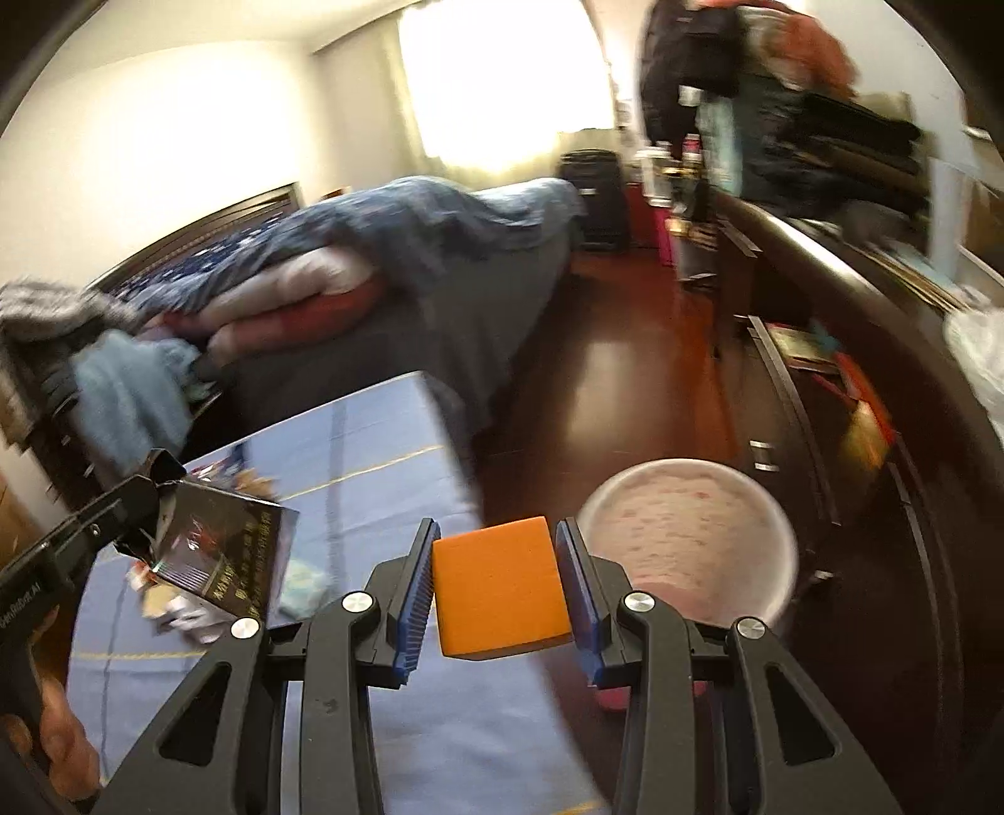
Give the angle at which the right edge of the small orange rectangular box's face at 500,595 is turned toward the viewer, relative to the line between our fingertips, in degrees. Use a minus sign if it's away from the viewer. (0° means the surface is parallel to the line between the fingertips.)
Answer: 8
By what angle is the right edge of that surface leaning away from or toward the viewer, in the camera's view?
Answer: Toward the viewer by 7 degrees
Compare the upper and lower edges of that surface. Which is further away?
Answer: The upper edge
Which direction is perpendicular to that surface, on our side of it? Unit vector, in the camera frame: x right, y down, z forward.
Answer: [-0.12, -0.64, -0.76]
